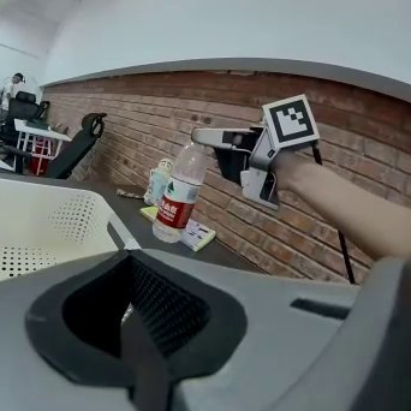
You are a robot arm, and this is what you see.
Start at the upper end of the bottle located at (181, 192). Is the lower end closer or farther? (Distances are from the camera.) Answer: Farther.
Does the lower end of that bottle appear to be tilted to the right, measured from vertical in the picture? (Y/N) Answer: N
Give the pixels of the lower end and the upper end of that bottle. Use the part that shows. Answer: (163, 240) and (197, 143)
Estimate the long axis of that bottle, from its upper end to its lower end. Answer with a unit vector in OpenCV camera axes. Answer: x=-0.35, y=0.91, z=0.24
